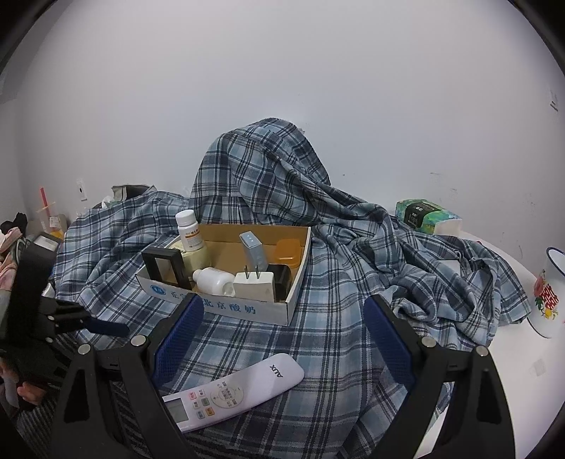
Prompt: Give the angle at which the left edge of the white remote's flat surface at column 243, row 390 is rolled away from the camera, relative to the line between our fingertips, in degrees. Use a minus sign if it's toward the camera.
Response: 1

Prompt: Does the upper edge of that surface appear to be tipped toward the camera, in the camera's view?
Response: no

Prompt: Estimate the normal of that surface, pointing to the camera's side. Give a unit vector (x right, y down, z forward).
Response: x=-0.02, y=-0.93, z=-0.37

